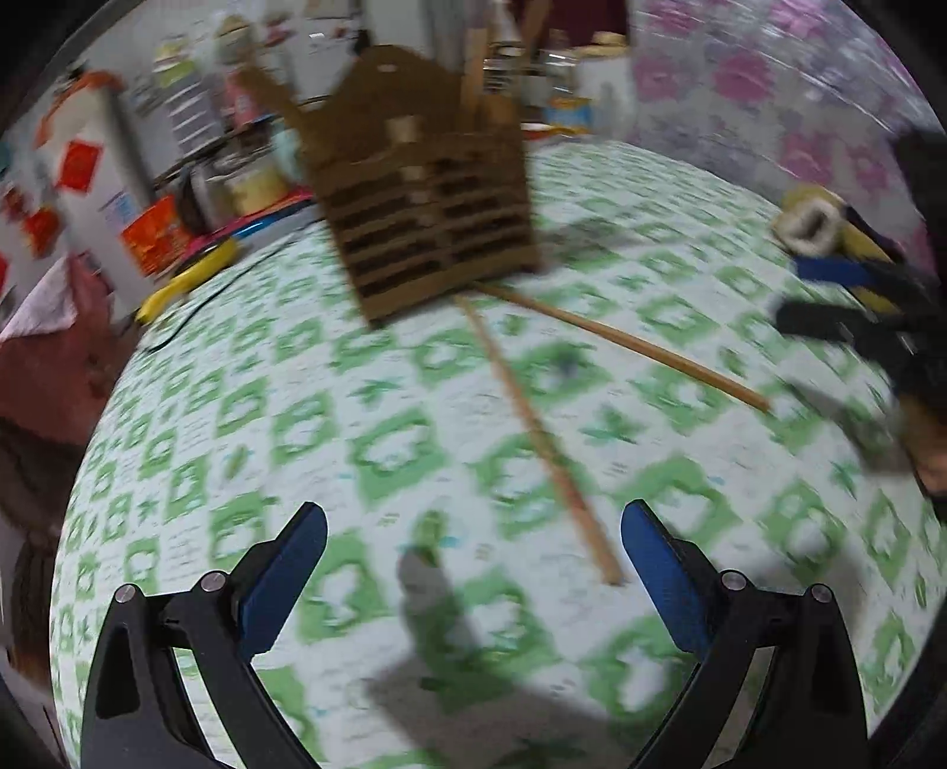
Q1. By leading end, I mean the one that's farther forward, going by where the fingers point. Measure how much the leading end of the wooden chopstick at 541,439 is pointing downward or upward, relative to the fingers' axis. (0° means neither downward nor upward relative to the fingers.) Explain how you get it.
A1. Ends: upper 458,295; lower 617,585
Axis, lower to upper (right, down, forward): [-0.29, -0.64, 0.71]
Fingers: [-0.01, -0.21, 0.98]
Result: up by 30 deg

